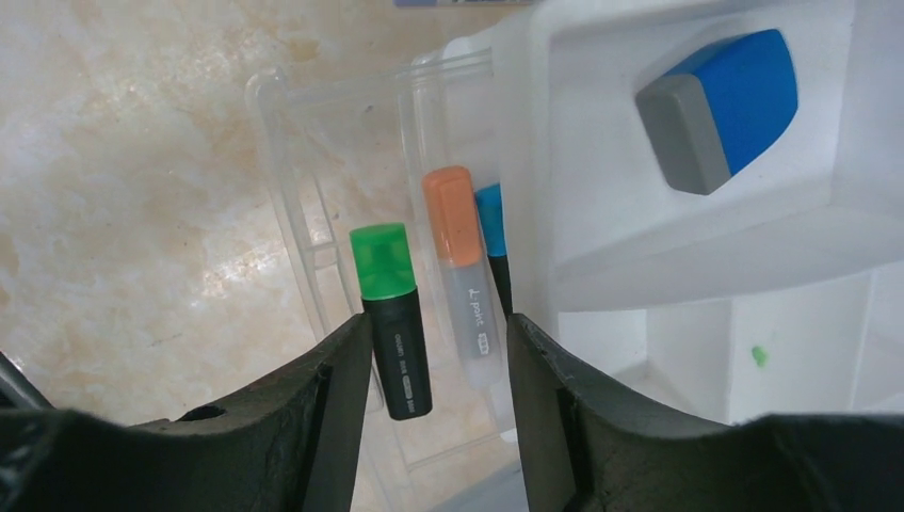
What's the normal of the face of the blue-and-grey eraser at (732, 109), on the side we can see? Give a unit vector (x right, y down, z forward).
x=0.28, y=0.24, z=-0.93
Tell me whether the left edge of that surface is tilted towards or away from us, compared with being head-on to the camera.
towards
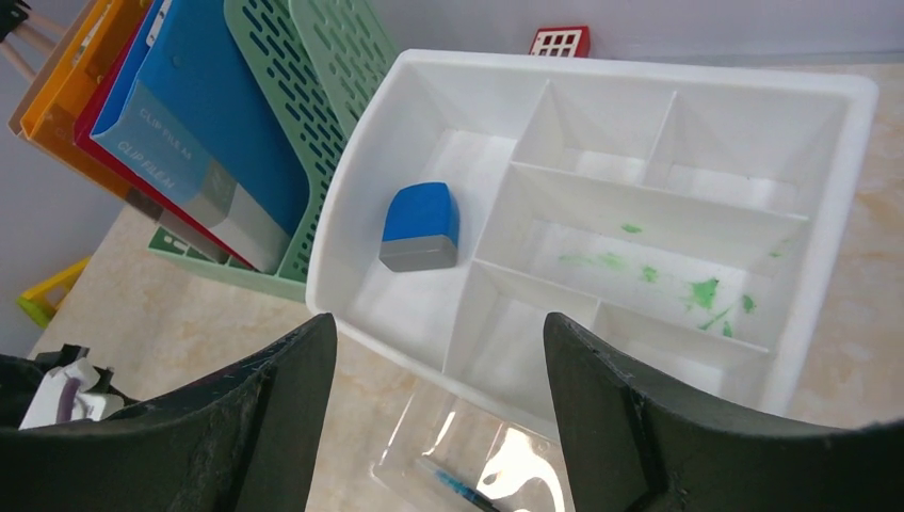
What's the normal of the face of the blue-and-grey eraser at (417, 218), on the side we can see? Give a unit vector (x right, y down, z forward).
x=-0.36, y=-0.48, z=-0.80
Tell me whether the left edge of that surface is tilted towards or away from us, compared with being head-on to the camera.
away
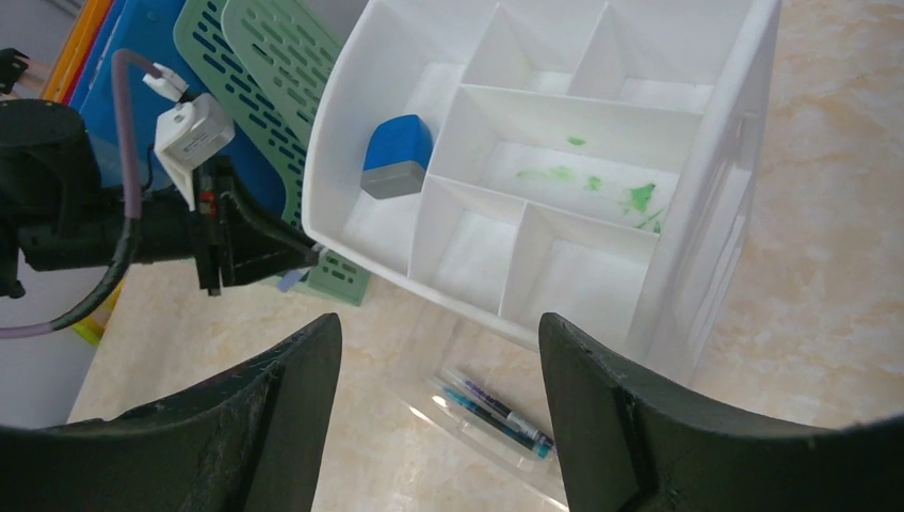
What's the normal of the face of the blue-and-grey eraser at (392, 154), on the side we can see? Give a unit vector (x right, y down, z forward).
x=-0.46, y=-0.34, z=-0.82
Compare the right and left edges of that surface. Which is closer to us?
right
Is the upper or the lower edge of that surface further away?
upper
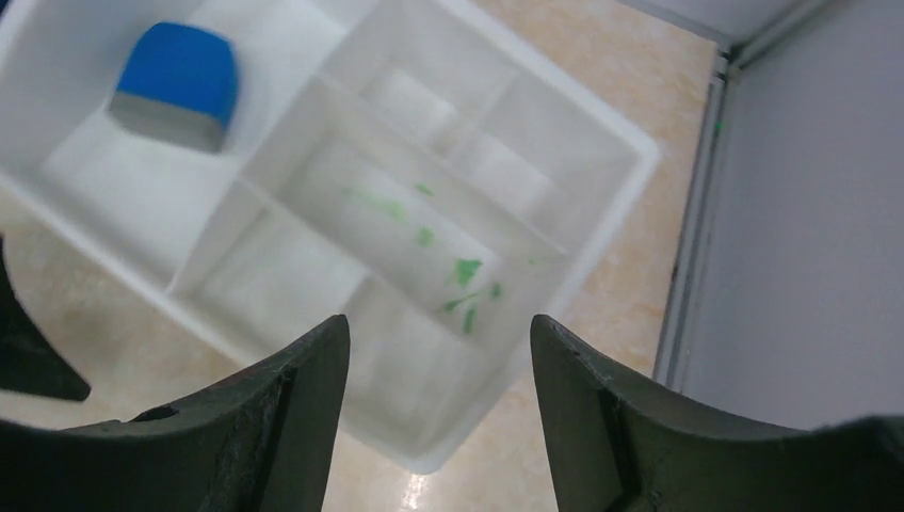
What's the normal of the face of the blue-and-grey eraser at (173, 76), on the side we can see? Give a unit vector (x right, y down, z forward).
x=0.25, y=-0.24, z=-0.94
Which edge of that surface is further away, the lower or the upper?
upper
